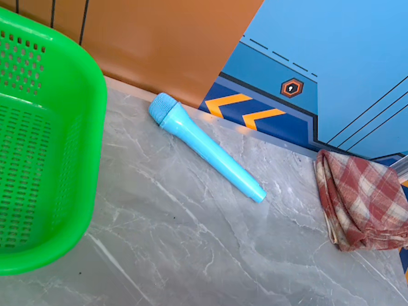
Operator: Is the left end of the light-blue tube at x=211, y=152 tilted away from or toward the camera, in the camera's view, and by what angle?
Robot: 7° toward the camera
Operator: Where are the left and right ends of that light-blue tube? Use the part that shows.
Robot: x=153, y=101 and x=264, y=198
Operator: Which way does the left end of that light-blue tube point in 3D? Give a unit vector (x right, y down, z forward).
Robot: [-0.77, -0.63, -0.10]
